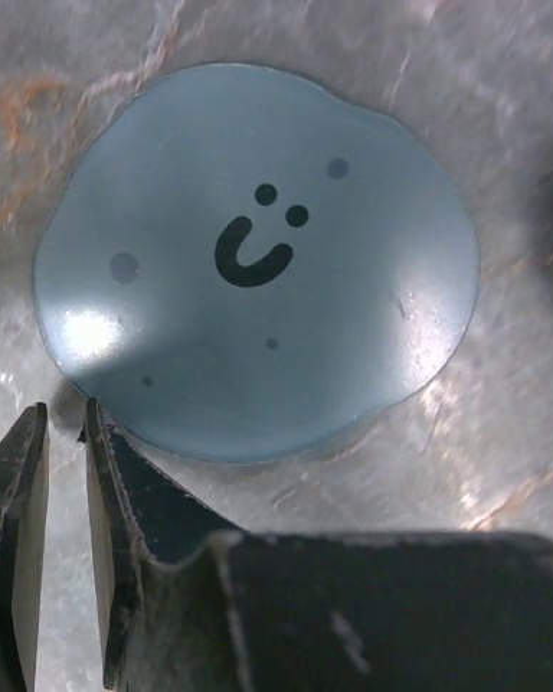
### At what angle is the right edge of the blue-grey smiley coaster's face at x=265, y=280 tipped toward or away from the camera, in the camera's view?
6° toward

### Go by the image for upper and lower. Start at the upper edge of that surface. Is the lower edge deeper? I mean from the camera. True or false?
true

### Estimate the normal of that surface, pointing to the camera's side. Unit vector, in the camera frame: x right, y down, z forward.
[-0.08, 0.25, -0.97]

